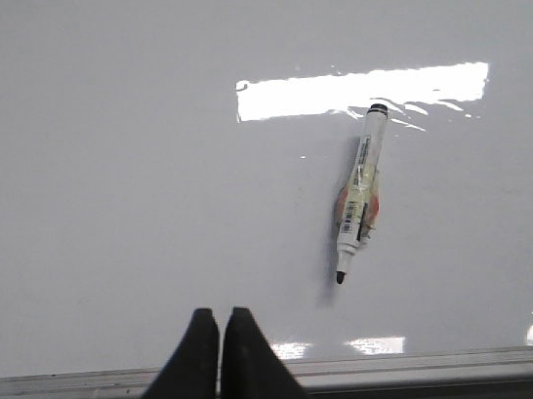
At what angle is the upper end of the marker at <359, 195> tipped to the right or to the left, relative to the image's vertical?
12° to the right
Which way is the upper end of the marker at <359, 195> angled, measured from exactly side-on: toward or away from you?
away from me
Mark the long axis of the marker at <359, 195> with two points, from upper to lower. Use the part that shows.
<379, 103> and <340, 283>
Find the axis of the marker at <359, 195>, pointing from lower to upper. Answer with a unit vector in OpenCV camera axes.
[0.25, -0.91, 0.34]
